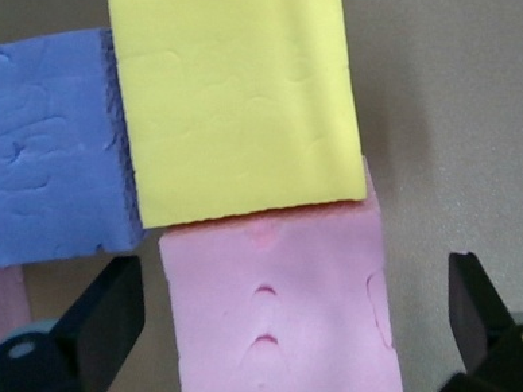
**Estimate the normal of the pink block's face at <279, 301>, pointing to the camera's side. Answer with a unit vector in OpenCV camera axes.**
[-0.14, 0.29, -0.95]

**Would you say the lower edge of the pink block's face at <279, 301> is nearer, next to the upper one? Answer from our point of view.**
No.

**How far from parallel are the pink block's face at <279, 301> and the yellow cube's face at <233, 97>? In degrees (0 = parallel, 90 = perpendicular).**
1 deg.

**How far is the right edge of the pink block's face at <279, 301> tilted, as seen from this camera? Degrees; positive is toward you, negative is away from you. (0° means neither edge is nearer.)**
6

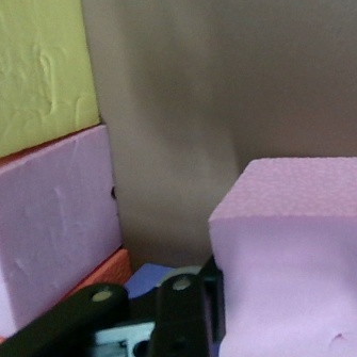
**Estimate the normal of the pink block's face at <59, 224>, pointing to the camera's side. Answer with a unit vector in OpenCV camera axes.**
[0.87, 0.07, -0.49]

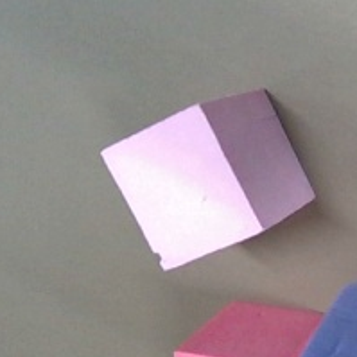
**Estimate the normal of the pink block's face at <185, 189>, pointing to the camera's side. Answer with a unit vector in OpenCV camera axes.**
[-0.54, 0.25, -0.81]

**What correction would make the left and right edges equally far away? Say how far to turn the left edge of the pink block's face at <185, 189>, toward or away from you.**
Turn it 33 deg toward me.

